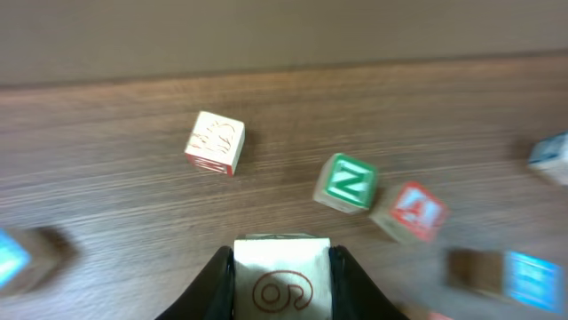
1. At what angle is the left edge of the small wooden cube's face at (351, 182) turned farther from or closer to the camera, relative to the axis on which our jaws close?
5 degrees closer
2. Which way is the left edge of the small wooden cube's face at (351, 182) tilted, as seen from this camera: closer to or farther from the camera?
closer
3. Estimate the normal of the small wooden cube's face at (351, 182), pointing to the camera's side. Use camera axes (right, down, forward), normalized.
(0.08, -0.18, -0.98)
